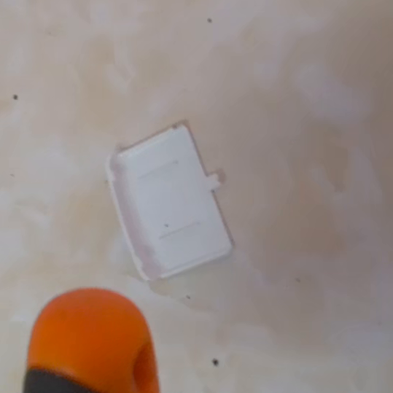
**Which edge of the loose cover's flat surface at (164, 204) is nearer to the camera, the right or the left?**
Right

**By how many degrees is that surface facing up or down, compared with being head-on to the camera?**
Up by 2°

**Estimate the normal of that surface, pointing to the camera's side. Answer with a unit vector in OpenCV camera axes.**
x=-0.29, y=-0.04, z=-0.96

